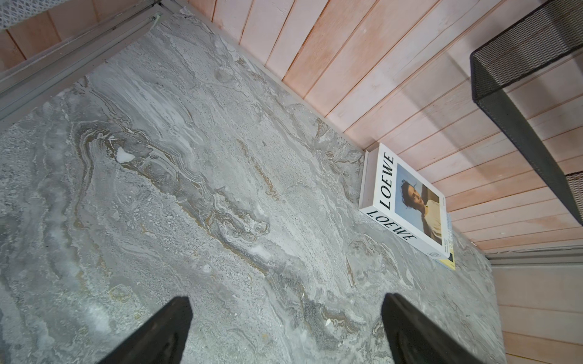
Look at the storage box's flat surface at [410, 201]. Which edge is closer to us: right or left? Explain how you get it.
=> Normal (right, down, forward): (0.49, -0.32, -0.81)
Result: Left.
